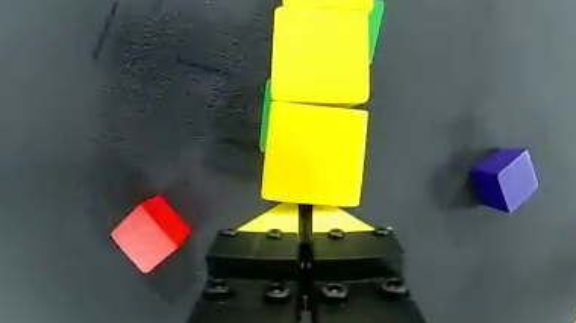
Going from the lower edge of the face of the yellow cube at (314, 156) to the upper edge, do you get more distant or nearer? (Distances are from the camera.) Nearer
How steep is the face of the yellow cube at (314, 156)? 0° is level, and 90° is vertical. 7 degrees
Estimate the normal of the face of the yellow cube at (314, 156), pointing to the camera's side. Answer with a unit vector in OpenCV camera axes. x=-0.07, y=0.18, z=-0.98
